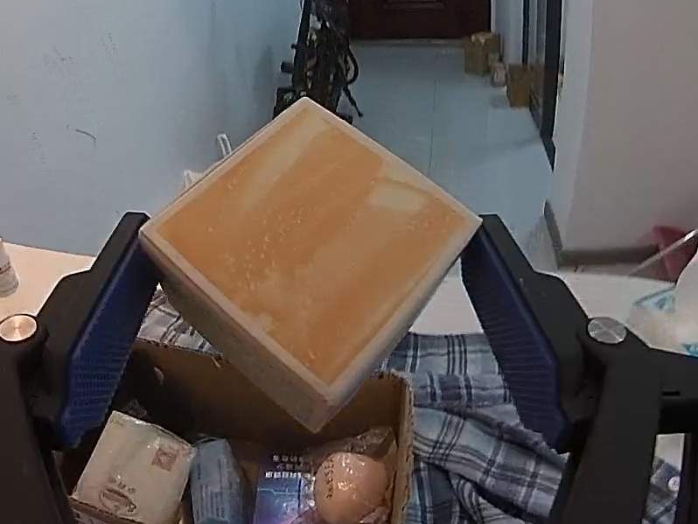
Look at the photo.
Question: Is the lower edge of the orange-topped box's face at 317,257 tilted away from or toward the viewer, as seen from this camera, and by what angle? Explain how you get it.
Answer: Normal (right, down, forward): (0.11, -0.38, -0.92)
Result: 23° toward

